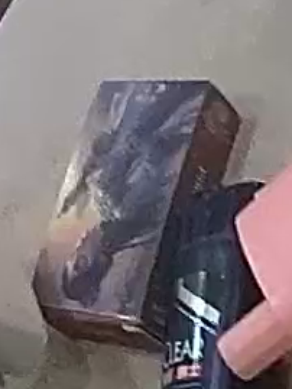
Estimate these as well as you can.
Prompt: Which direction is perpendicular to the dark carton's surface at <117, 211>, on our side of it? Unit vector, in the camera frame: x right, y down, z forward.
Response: x=-0.57, y=-0.47, z=-0.68

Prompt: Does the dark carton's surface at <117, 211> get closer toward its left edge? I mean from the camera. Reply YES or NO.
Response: NO

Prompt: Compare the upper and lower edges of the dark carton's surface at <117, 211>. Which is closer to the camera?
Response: The lower edge.

